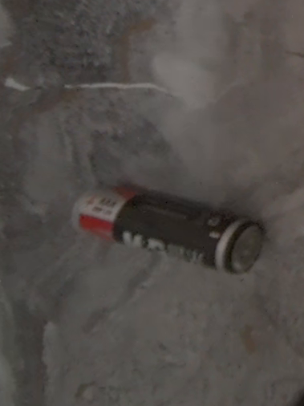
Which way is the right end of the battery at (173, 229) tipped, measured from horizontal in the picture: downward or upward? Down
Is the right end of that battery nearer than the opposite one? Yep
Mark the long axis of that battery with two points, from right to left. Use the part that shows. (259, 254) and (77, 201)
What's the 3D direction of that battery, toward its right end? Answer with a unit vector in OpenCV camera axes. x=0.68, y=0.27, z=-0.68
